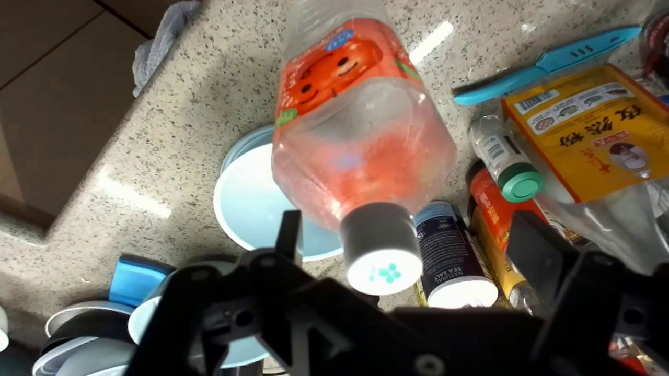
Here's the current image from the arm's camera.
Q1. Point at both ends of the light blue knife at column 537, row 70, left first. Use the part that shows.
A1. column 456, row 105 and column 640, row 26

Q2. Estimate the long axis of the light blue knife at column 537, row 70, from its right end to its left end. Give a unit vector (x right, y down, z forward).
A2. (-0.90, 0.38, 0.20)

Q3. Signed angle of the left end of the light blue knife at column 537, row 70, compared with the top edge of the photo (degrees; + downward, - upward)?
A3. 23

